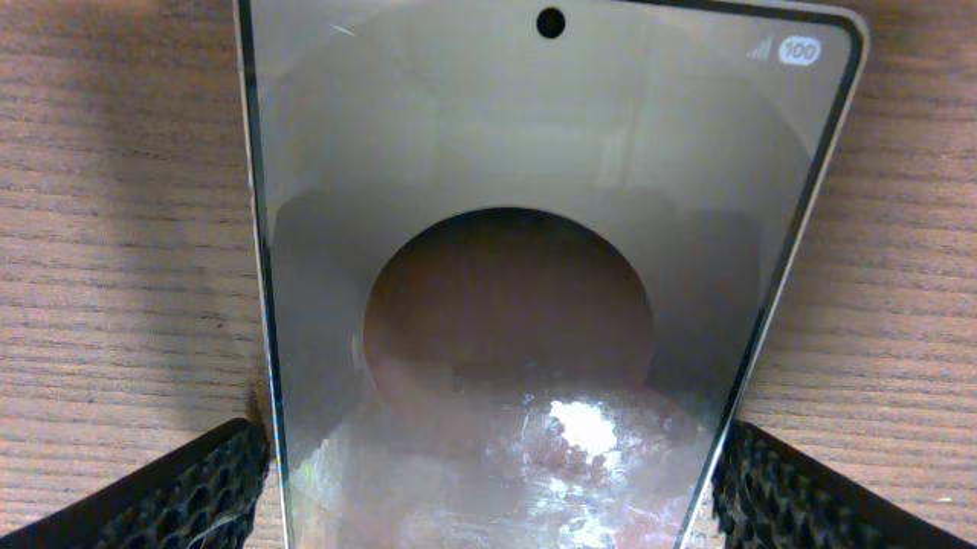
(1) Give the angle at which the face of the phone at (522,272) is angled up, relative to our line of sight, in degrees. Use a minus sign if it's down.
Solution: -24
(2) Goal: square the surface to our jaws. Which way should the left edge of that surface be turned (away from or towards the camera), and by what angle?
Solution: turn it 1° towards the camera
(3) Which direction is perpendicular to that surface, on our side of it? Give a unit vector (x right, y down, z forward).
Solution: [-0.03, 0.41, -0.91]
